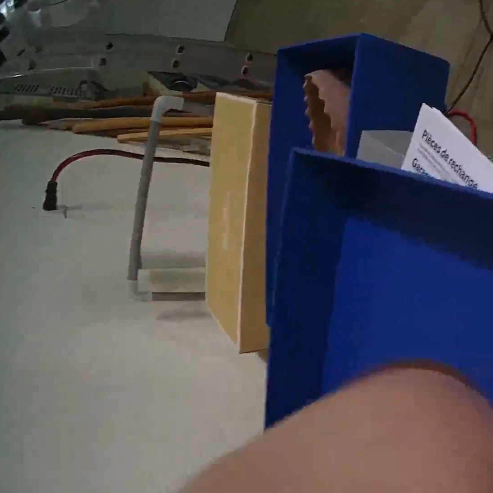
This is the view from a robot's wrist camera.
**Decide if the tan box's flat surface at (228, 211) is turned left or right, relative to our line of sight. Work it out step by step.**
Normal (right, down, forward): (-0.94, 0.02, -0.33)
Result: left

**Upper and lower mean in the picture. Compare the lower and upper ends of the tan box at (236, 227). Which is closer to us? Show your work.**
Ends: upper (243, 95); lower (237, 352)
Axis, lower to upper (right, down, forward): (0.03, -0.98, -0.22)
Result: the upper end

